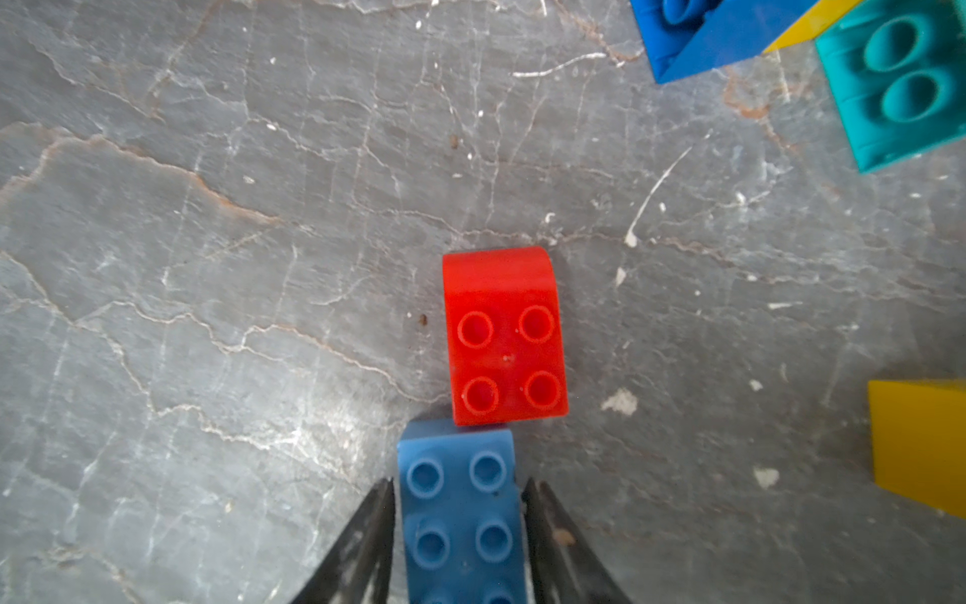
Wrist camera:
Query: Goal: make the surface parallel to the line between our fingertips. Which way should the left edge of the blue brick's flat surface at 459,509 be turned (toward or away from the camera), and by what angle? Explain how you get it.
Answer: Normal (right, down, forward): (0.08, -0.15, -0.99)
Line between the fingertips: (1.00, 0.01, 0.05)
Result: turn it 2° away from the camera
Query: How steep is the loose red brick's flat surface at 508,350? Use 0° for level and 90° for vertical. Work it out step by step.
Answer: Normal (right, down, forward): (0.08, -0.04, -1.00)
Up: (0.05, -0.06, -1.00)
Result: 2°
